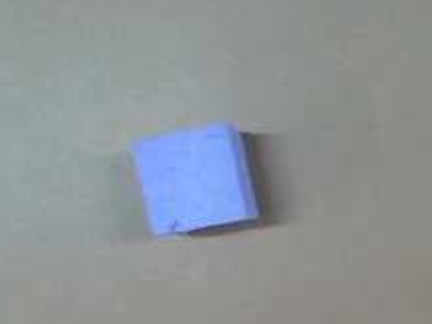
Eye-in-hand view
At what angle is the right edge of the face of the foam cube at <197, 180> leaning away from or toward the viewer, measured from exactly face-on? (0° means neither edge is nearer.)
7° toward the viewer
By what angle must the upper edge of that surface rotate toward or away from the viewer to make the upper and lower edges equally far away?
0°
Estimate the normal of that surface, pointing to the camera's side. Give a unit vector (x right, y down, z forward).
[-0.11, -0.02, -0.99]
